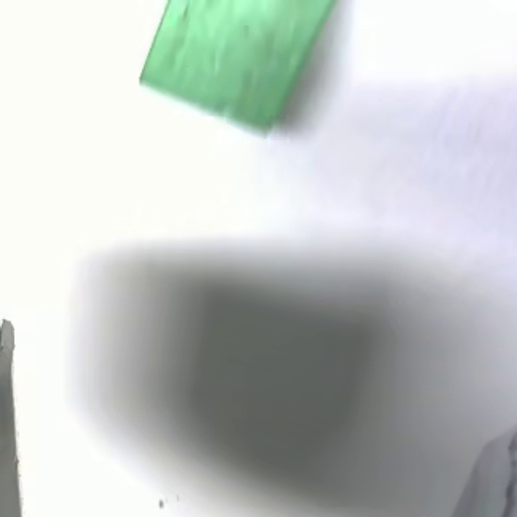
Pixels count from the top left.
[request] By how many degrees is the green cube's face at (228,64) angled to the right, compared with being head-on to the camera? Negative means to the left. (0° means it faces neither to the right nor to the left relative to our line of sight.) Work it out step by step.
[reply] Normal (right, down, forward): [-0.03, 0.29, -0.96]
Result: -4
